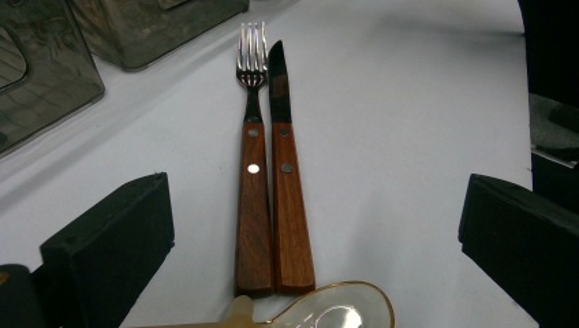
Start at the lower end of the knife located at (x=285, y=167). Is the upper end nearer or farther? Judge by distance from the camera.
farther
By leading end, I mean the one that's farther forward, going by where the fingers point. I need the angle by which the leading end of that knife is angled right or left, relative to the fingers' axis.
5° left
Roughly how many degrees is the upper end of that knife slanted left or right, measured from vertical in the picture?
5° left
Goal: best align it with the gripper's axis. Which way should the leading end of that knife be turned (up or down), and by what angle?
turn it 30° down
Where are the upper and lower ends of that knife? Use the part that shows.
(x=275, y=41) and (x=295, y=293)
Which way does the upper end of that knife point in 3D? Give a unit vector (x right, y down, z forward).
[-0.07, -0.74, 0.67]
